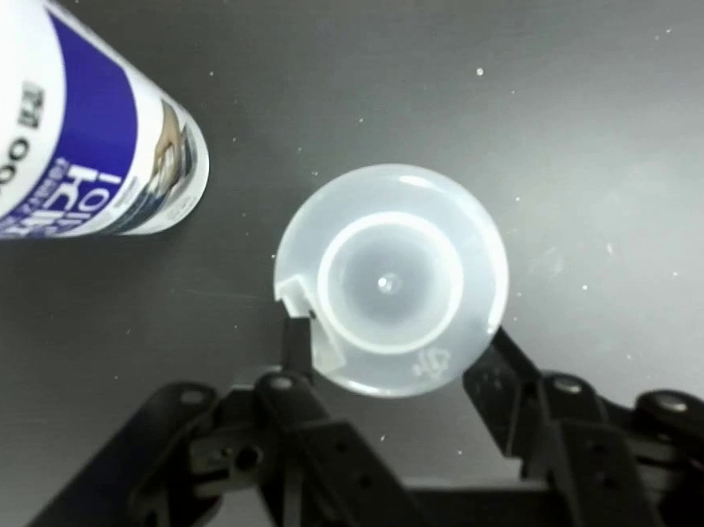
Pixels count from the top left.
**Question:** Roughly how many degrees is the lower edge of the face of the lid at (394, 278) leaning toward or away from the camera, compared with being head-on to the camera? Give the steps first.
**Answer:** Normal (right, down, forward): [-0.19, -0.14, -0.97]
Result: Toward by 6 degrees

